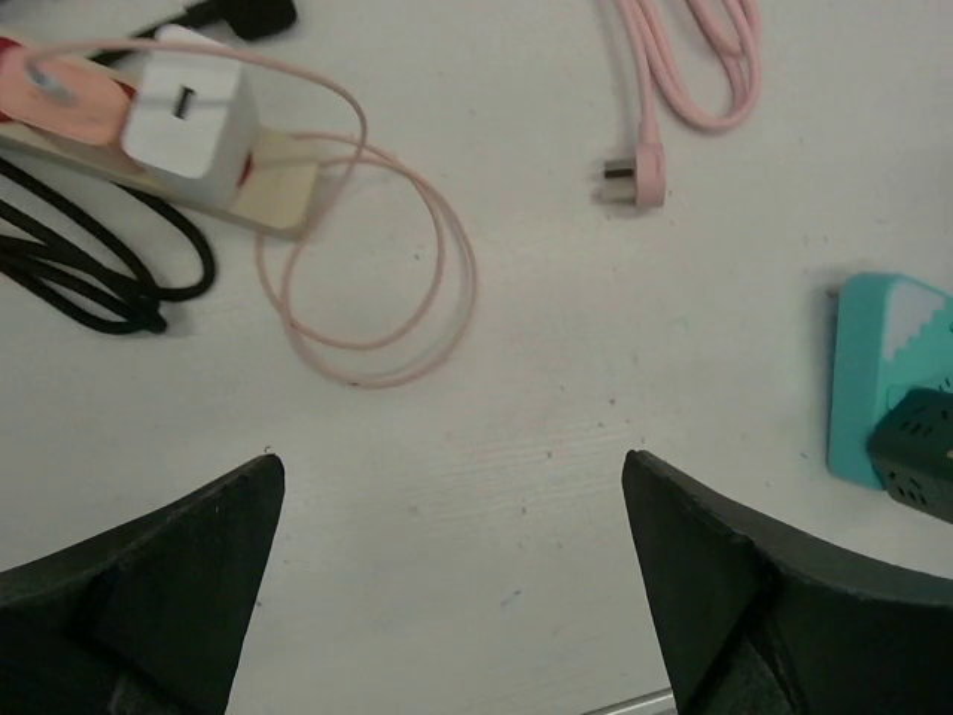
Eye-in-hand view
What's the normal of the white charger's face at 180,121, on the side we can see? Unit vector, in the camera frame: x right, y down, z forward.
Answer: [0.20, 0.02, -0.98]
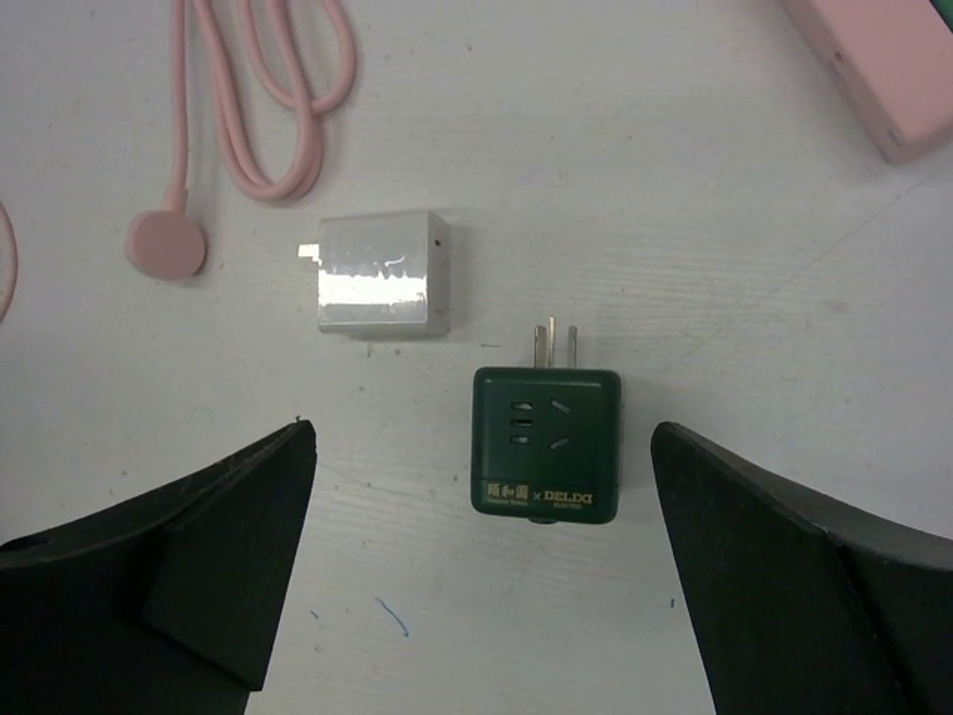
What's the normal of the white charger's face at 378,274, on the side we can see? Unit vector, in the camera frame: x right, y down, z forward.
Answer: [-0.27, -0.03, -0.96]
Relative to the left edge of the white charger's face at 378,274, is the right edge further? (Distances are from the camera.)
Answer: No.
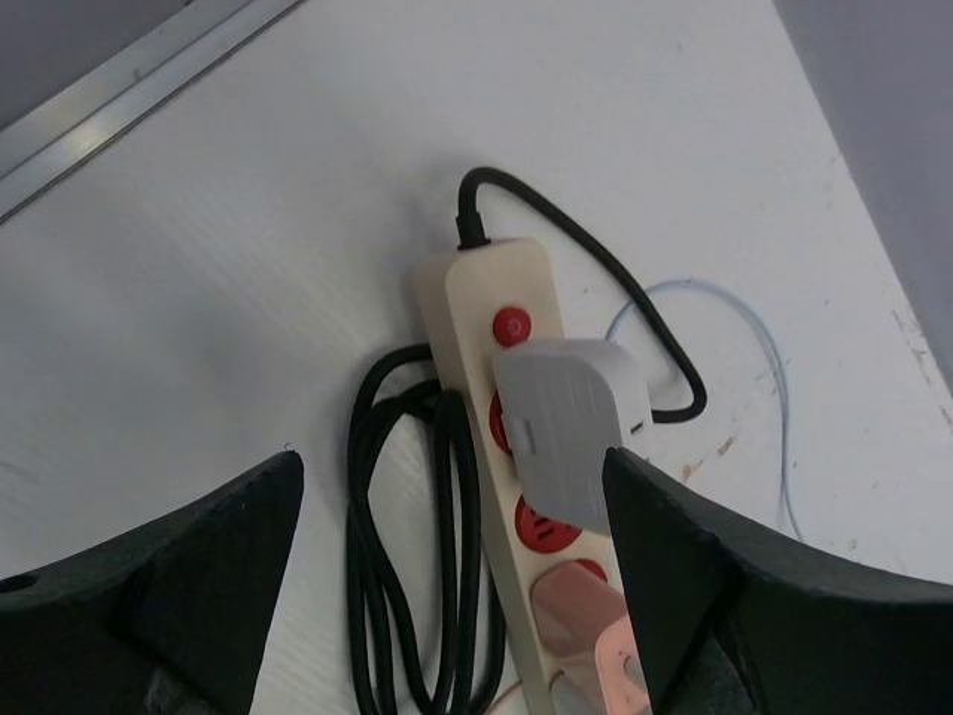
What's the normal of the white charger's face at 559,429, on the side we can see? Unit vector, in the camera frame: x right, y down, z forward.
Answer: [-0.72, 0.34, -0.61]
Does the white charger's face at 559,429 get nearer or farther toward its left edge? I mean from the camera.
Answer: Farther.
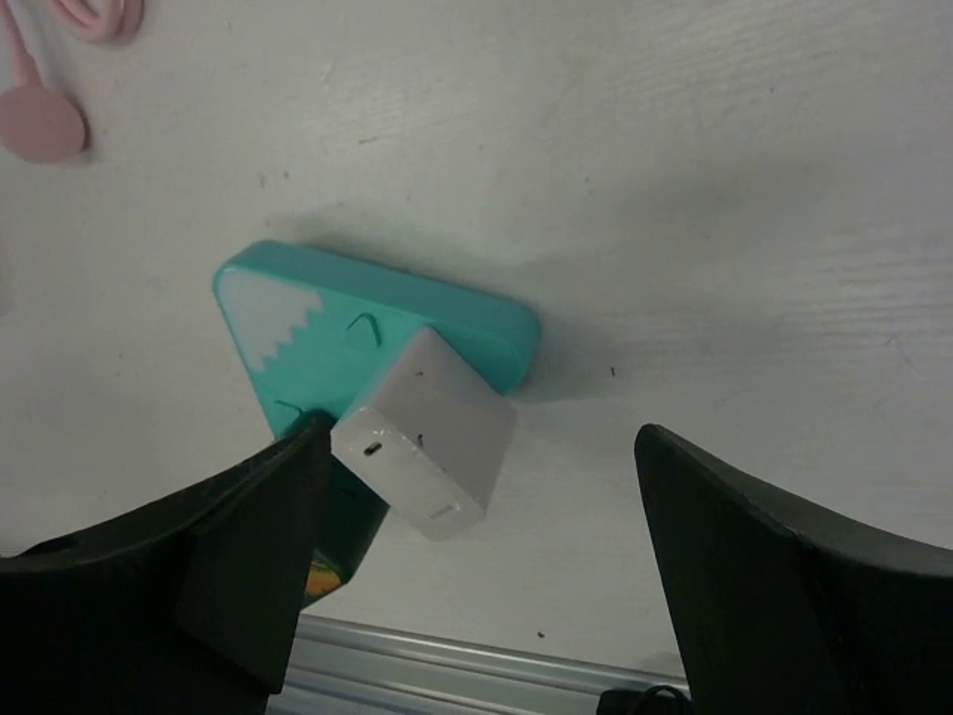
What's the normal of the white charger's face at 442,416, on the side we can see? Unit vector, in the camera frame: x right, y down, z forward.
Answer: [0.66, -0.48, -0.58]
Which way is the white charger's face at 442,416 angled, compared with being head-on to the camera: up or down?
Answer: Up.
